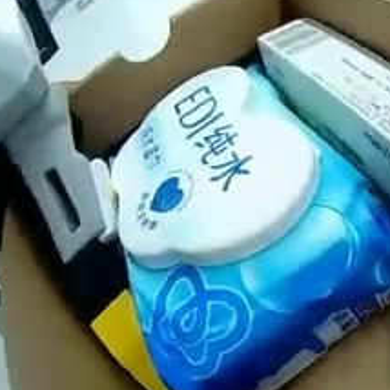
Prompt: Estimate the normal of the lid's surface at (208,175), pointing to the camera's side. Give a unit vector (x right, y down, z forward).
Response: [-0.49, -0.61, -0.62]

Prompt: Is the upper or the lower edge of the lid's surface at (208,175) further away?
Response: The upper edge.

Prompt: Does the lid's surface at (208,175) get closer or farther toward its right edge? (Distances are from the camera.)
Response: Closer.

